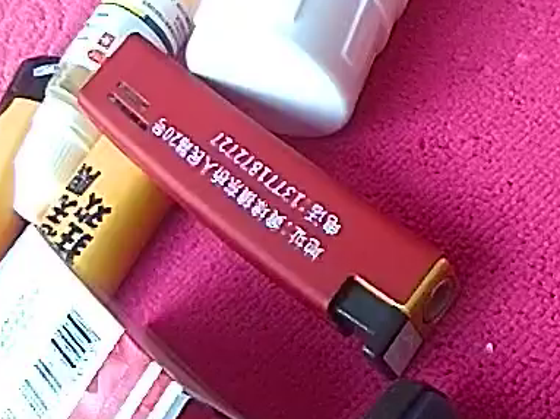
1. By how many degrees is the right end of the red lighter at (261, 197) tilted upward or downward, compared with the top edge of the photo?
40 degrees down
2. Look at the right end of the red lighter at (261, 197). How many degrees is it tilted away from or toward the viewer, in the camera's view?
38 degrees toward
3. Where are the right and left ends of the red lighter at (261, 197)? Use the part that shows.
(432, 330) and (102, 54)
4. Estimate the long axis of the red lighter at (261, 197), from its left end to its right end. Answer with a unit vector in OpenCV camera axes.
(0.66, 0.50, -0.56)
